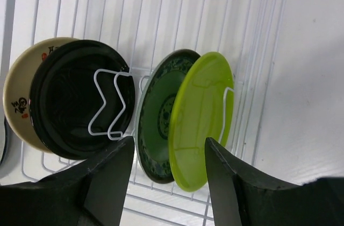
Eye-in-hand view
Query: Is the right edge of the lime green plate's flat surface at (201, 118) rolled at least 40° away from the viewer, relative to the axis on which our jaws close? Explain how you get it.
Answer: Normal (right, down, forward): x=0.81, y=0.19, z=-0.56
Line between the fingertips: x=1.00, y=0.00, z=-0.03
Result: Yes.
